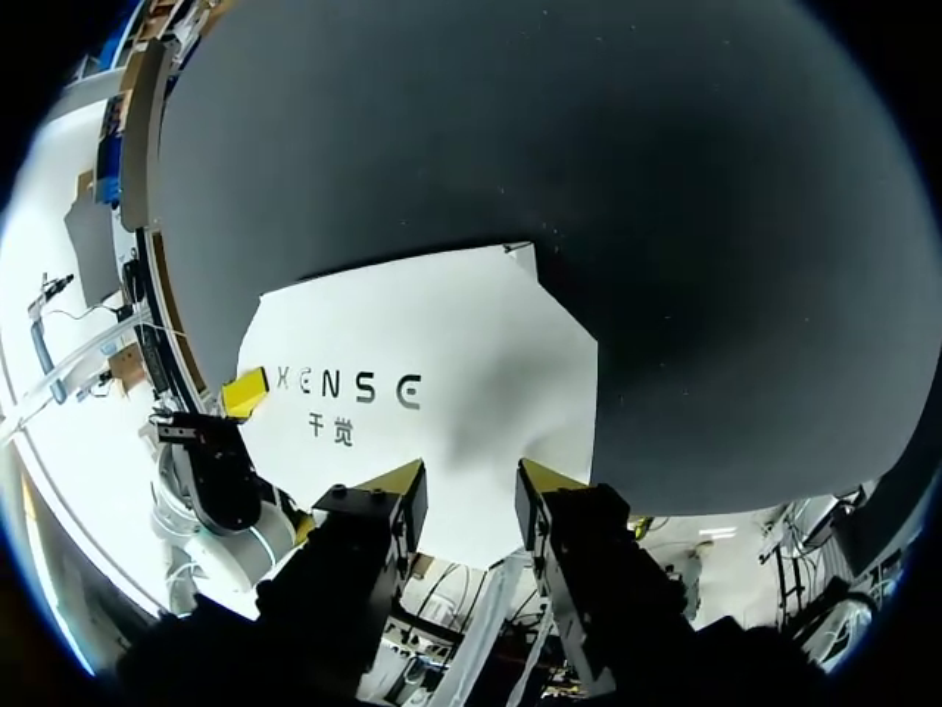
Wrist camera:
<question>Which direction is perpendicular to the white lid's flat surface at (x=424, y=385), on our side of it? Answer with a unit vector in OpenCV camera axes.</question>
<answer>(-0.34, -0.02, -0.94)</answer>
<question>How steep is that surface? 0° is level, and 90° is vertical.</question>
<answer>26 deg</answer>
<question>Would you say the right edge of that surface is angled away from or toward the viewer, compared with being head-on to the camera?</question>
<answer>toward</answer>
